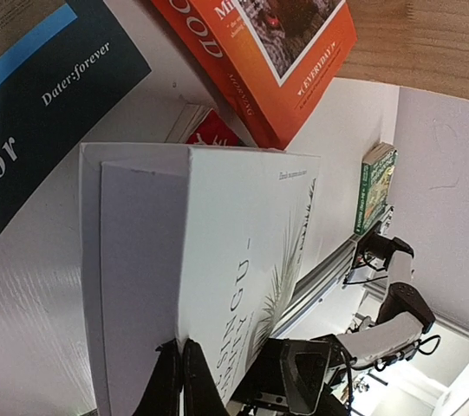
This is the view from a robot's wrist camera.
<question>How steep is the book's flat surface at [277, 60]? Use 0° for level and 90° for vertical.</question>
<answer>4°.</answer>
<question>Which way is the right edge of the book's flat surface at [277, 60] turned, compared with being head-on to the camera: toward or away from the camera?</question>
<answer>Away.</answer>
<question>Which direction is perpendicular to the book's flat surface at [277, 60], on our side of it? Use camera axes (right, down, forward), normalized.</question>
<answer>[0.69, 0.37, -0.63]</answer>
